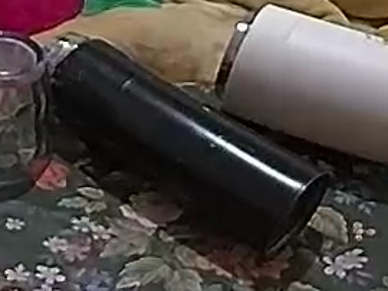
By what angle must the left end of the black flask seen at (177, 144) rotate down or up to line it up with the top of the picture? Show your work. Ends: left (50, 56); right (307, 226)
Result: Turn it 33° down
